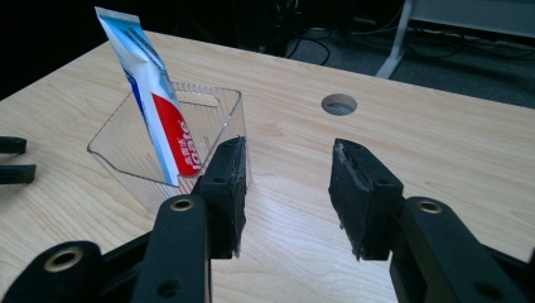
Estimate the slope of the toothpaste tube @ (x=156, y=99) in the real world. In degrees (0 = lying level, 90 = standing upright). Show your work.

Ends: upper (x=115, y=3); lower (x=189, y=180)
Axis, lower to upper (right, down, forward): (-0.33, -0.93, -0.18)
Up: (-0.10, -0.66, -0.74)
Result: 51 deg

